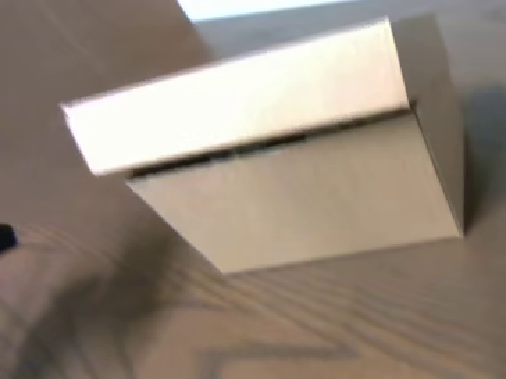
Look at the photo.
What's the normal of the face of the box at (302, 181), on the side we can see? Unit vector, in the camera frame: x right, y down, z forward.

(-0.27, 0.71, -0.65)

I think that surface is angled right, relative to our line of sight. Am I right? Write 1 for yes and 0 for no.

0

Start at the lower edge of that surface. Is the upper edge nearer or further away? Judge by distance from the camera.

nearer

